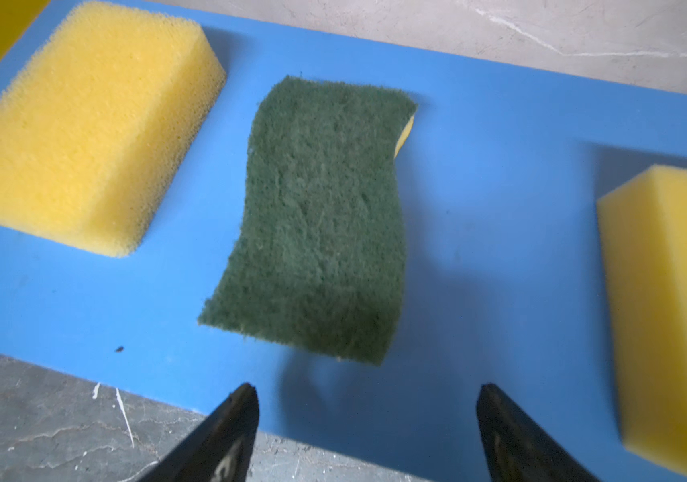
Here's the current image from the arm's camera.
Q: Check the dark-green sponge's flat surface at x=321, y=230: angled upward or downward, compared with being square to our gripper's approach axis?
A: Up.
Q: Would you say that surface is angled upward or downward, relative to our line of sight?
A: Up.
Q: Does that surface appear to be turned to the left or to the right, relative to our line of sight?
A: Left.
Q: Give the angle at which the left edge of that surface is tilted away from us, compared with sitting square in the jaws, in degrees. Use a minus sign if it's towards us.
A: 1
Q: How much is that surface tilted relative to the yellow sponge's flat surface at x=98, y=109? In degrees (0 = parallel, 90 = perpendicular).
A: 2 degrees.
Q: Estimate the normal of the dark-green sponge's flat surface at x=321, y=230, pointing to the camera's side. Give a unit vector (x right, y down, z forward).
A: x=-0.10, y=-0.29, z=-0.95
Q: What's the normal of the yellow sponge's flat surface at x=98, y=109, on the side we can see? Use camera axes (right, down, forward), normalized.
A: x=-0.09, y=-0.32, z=-0.94
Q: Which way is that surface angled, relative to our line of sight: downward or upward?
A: Up.
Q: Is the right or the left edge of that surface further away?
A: Left.
